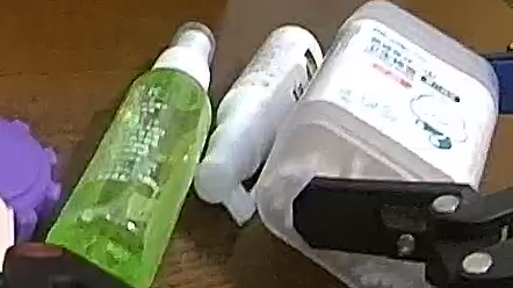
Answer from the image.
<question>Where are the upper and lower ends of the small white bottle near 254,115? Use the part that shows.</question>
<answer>298,25 and 206,202</answer>
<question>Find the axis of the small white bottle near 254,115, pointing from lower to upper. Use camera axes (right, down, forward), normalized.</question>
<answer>(0.32, -0.57, 0.76)</answer>
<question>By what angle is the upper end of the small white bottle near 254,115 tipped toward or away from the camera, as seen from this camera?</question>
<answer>Away by 51 degrees</answer>
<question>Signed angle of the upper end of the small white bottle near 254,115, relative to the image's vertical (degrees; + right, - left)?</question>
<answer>27</answer>
